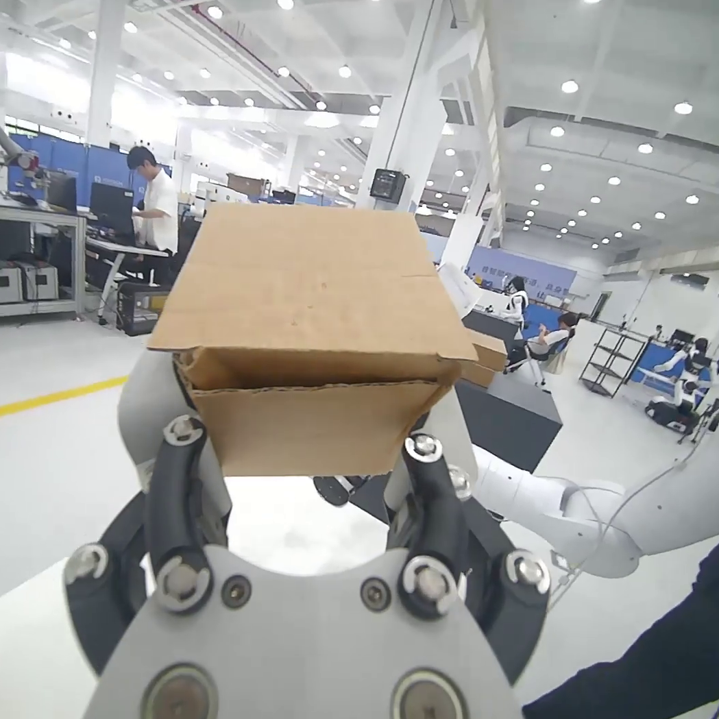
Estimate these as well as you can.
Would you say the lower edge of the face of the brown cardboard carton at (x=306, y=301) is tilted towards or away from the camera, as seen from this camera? towards the camera
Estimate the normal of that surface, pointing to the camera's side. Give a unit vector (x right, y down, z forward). x=0.16, y=-0.63, z=-0.76
